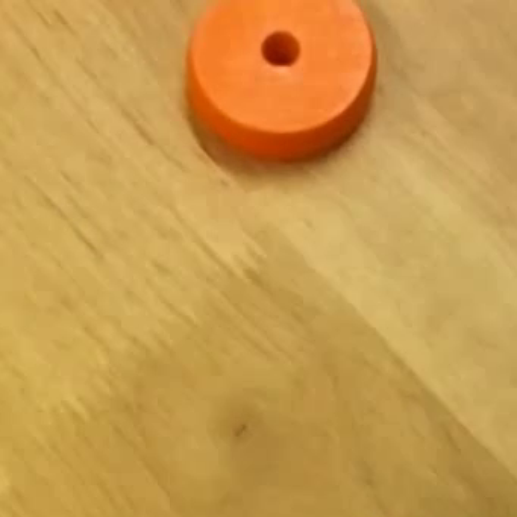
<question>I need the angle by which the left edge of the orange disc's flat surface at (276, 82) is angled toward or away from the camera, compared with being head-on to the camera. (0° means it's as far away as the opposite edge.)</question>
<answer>0 degrees</answer>
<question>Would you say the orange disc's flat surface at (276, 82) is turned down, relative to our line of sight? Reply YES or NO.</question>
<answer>NO</answer>
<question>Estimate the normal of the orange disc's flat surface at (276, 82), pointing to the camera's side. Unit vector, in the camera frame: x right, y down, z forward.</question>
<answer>[-0.01, -0.40, -0.92]</answer>
